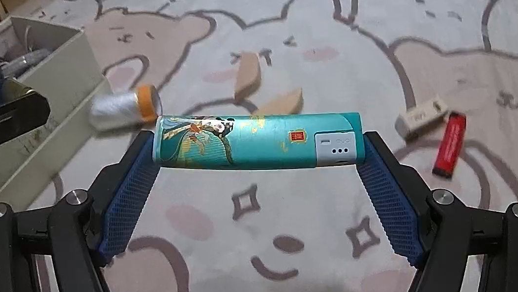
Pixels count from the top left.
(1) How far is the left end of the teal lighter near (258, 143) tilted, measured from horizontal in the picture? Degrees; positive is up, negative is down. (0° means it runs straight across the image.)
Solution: -1
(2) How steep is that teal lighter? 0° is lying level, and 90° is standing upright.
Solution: 8°
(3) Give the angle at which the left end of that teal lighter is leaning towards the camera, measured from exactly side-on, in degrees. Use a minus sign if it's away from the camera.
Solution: -1
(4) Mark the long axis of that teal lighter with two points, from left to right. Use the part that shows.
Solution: (149, 141) and (366, 138)
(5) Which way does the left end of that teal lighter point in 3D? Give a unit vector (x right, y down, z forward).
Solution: (-1.00, 0.02, 0.01)
